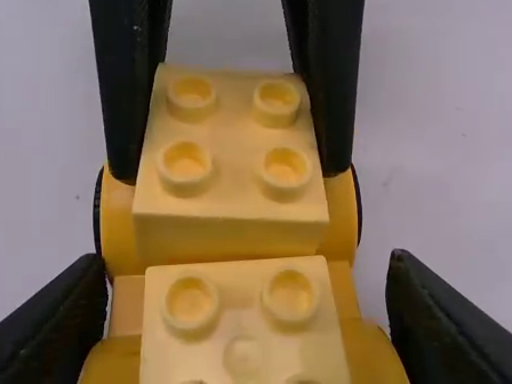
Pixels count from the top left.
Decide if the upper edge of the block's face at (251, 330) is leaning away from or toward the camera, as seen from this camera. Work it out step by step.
Normal (right, down, forward): x=0.06, y=-0.49, z=-0.87
Result: Away.
